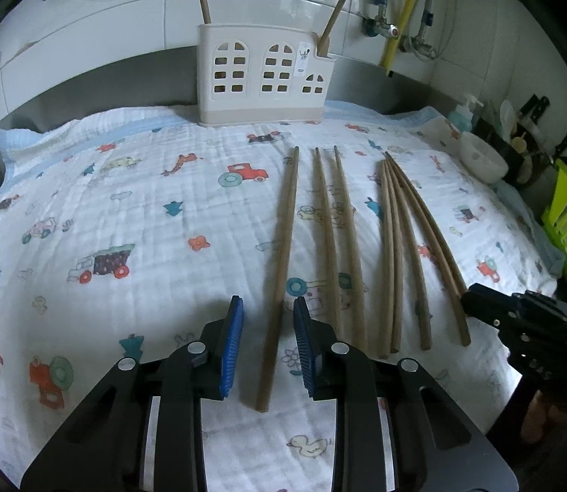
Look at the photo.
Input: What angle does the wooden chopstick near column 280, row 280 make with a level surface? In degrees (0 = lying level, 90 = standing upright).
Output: 1°
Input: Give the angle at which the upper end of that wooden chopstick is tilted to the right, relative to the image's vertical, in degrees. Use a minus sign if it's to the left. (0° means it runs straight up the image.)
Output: 8
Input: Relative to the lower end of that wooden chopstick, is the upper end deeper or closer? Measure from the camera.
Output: Deeper
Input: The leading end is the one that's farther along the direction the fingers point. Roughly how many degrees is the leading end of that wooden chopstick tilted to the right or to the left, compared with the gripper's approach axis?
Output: 10° right
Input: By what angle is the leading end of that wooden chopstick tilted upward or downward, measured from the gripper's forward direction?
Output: 36° up
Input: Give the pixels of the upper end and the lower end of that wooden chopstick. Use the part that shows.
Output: column 296, row 146 and column 261, row 411
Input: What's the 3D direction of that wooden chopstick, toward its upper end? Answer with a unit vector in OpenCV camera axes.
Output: x=0.10, y=-0.77, z=0.62
